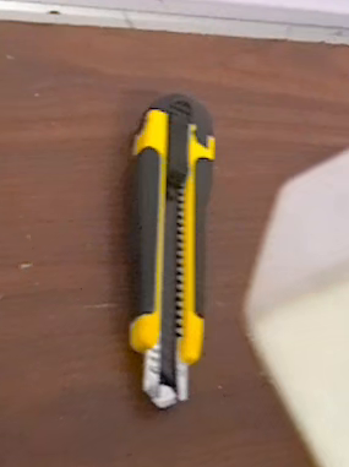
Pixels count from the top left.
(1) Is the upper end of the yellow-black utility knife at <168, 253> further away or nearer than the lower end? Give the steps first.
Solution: Ends: upper <175, 94>; lower <161, 409>
Axis, lower to upper (right, down, forward): (0.03, -0.81, 0.59)
Result: further away
